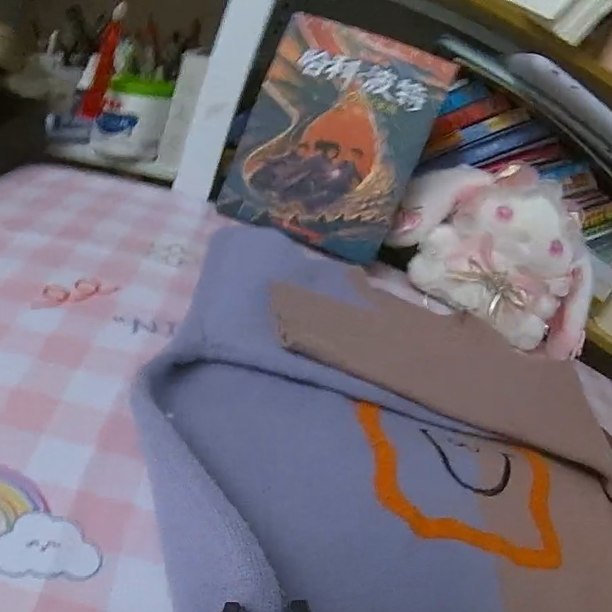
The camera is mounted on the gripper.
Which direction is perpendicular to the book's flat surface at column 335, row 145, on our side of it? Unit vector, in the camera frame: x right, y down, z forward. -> x=-0.17, y=0.13, z=-0.98
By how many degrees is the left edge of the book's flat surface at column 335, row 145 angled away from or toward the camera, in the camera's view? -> away by 7°
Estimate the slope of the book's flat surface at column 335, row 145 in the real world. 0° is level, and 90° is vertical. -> 75°
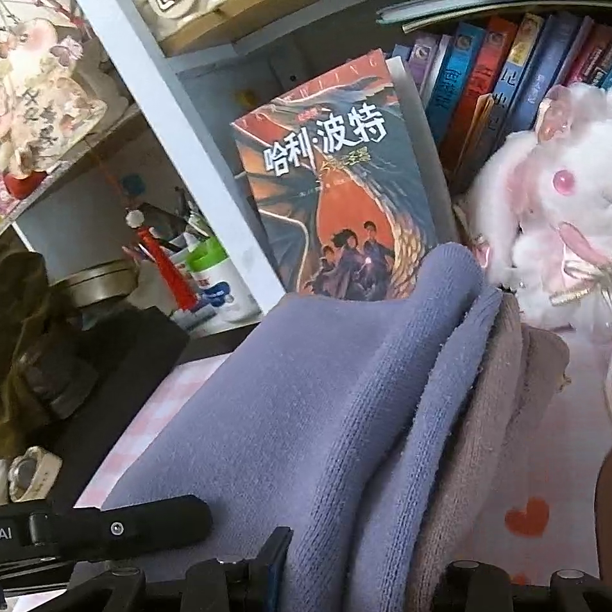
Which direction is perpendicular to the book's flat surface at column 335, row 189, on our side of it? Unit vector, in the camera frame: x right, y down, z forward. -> x=-0.63, y=0.35, z=-0.69
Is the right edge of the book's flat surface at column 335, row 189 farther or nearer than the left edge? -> nearer
